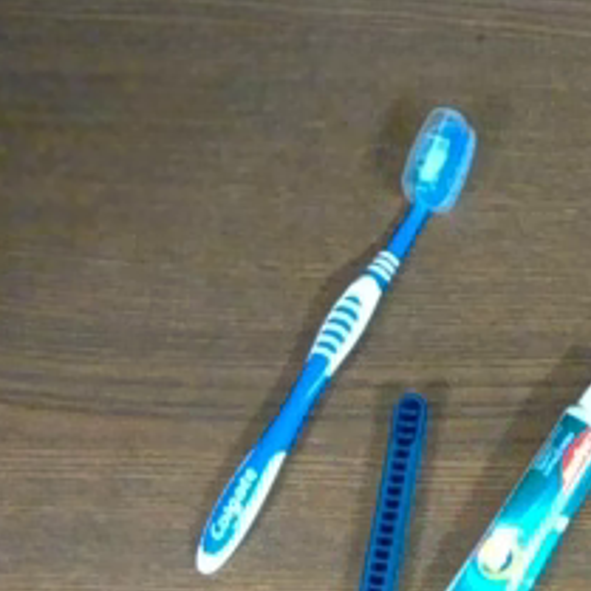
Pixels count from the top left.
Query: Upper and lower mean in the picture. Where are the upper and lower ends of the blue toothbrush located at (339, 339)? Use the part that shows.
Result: (471, 121) and (198, 571)
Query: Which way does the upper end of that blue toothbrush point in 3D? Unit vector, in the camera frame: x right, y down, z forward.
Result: [0.51, -0.85, 0.14]
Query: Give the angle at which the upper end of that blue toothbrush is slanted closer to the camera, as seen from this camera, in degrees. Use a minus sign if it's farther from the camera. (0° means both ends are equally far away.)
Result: -7
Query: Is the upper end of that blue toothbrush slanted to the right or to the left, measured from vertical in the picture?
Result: To the right
